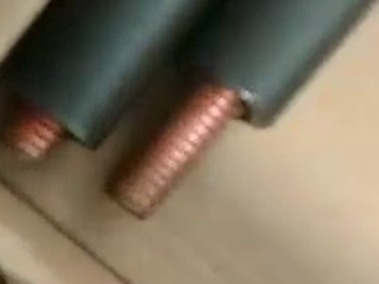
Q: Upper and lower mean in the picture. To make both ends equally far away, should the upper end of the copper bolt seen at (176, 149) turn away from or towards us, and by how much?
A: turn it away from us by 2°
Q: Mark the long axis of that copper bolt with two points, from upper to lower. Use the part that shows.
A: (230, 86) and (126, 208)
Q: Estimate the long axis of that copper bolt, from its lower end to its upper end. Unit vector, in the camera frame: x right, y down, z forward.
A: (0.63, -0.78, -0.02)
